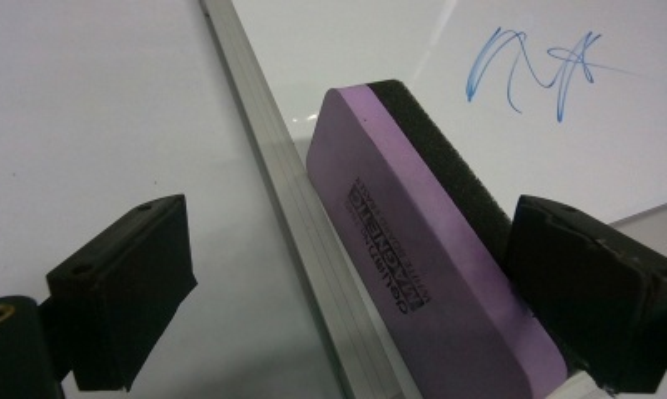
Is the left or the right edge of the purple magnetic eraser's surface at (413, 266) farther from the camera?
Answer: left
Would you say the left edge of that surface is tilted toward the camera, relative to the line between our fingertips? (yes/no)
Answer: no
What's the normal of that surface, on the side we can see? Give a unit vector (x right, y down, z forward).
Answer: x=-0.82, y=0.23, z=-0.52
